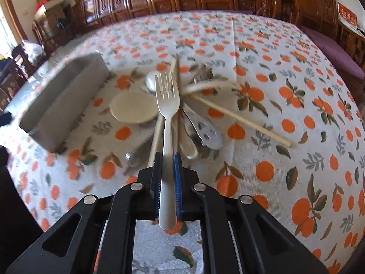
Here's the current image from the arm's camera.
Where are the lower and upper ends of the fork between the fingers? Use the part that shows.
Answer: (167, 230) and (168, 71)
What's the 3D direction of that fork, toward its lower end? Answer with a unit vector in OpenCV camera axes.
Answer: x=0.05, y=0.83, z=-0.55
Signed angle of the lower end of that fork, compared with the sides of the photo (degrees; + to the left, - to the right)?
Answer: 1
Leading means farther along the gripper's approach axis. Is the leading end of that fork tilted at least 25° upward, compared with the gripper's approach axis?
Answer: yep
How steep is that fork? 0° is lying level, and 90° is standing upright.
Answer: 1°
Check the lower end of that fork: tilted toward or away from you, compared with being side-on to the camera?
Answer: toward
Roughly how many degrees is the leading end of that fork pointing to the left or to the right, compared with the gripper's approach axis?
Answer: right by 1°
